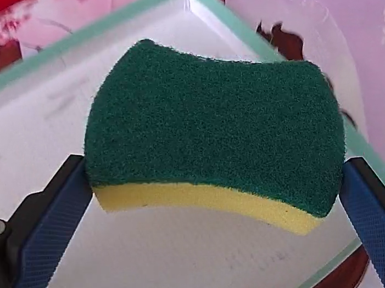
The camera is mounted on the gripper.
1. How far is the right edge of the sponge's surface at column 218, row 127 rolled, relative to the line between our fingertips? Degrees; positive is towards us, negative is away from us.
0
